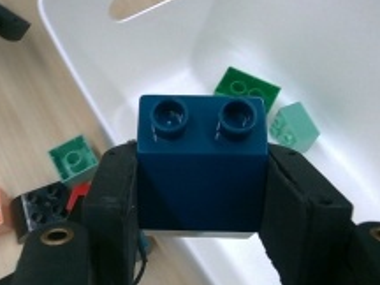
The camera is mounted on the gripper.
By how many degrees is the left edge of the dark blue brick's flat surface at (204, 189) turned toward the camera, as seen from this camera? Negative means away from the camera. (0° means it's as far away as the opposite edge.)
2
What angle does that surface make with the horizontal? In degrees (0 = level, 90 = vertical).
49°.
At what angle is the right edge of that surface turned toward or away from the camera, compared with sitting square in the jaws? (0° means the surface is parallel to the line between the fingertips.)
4° toward.
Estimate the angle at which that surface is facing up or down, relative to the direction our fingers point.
4° down.
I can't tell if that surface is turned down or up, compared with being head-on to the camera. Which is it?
Down.
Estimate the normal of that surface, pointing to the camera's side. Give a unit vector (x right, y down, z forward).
x=-0.01, y=0.37, z=-0.93
